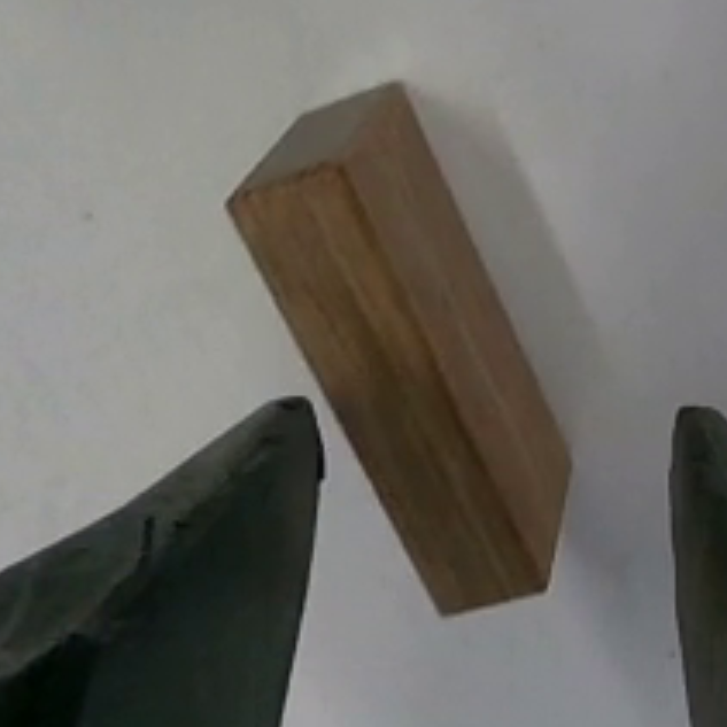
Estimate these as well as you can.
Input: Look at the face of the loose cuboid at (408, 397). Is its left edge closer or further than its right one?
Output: Further
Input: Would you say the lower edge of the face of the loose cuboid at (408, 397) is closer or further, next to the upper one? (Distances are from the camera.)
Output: Further
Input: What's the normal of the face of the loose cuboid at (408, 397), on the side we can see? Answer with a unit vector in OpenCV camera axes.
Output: x=-0.22, y=0.50, z=-0.84
